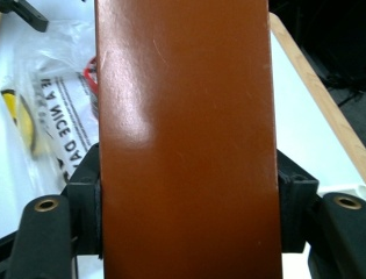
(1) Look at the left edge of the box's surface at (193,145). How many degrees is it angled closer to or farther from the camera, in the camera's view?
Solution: 8 degrees closer to the camera
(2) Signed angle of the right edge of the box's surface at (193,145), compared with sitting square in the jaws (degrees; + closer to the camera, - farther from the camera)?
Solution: 1
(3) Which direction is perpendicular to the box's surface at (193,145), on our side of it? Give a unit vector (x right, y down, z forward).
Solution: x=0.09, y=-0.01, z=-1.00
